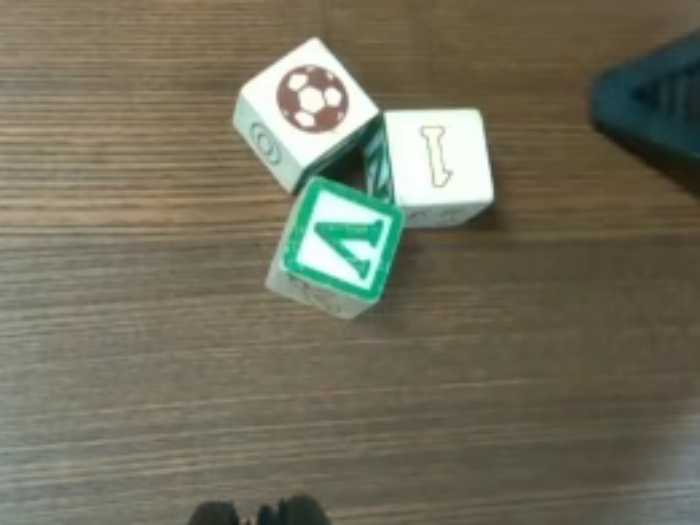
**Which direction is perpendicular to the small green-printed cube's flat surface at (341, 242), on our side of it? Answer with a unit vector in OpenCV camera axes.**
x=0.21, y=-0.19, z=-0.96

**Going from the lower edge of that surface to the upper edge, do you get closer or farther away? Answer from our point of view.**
Farther away

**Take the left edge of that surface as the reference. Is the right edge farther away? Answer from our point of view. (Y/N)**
Y

